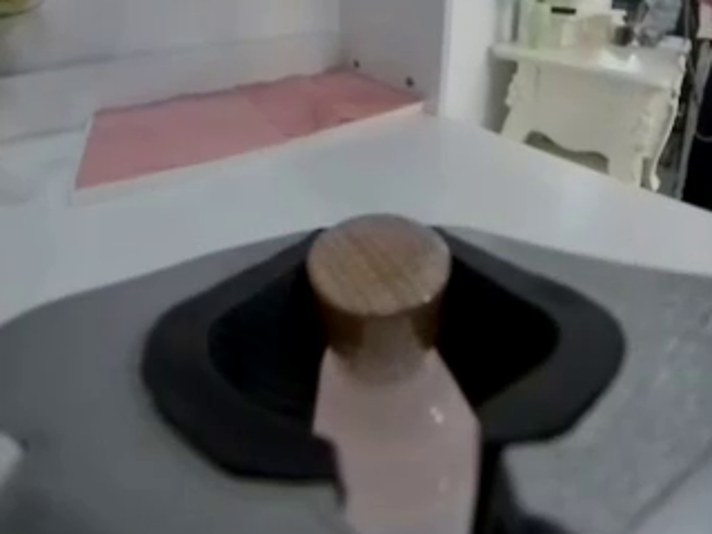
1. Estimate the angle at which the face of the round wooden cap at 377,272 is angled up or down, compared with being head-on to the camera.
33 deg up
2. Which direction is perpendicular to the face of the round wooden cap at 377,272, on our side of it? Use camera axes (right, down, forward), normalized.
(-0.03, -0.55, -0.83)
